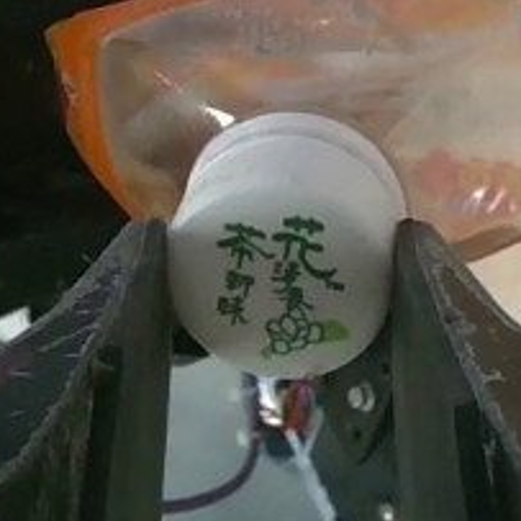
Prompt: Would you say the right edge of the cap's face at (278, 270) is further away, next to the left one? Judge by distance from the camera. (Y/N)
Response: N

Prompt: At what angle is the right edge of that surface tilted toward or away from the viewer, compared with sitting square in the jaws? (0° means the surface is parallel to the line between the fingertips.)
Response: 8° toward

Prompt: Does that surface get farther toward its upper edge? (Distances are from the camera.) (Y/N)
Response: N

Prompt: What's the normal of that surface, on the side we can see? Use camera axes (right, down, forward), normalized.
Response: (-0.17, 0.35, -0.92)

